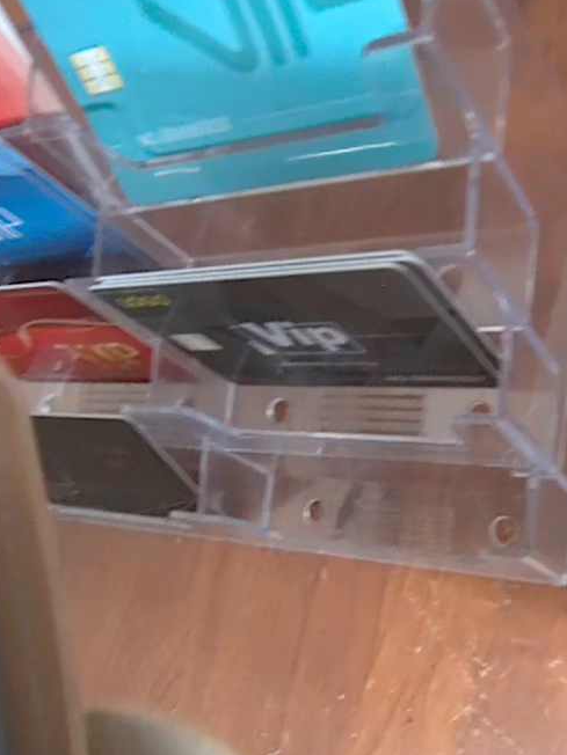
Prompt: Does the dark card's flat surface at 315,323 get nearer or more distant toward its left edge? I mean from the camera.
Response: More distant.

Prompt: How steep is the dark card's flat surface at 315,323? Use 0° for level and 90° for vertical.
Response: 79 degrees.

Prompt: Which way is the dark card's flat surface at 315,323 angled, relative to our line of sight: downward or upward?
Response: Down.

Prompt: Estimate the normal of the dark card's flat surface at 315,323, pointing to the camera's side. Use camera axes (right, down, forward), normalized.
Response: (-0.24, 0.92, -0.31)

